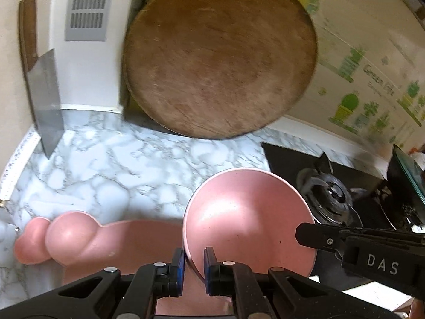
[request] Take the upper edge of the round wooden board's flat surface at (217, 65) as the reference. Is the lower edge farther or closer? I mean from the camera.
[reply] farther
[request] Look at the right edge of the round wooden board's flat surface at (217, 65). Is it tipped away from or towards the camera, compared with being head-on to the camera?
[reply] away
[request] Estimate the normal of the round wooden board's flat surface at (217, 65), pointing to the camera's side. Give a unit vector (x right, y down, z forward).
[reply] [0.20, 0.73, -0.65]
